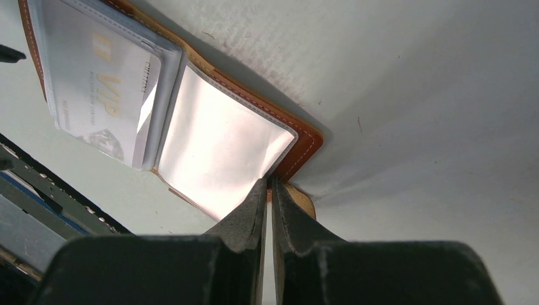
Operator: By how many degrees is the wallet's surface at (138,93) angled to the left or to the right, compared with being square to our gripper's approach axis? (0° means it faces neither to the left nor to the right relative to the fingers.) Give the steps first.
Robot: Normal (right, down, forward): x=-0.23, y=0.63, z=-0.74
Fingers: x=0.00, y=-0.78, z=0.63
Result: left by 13°
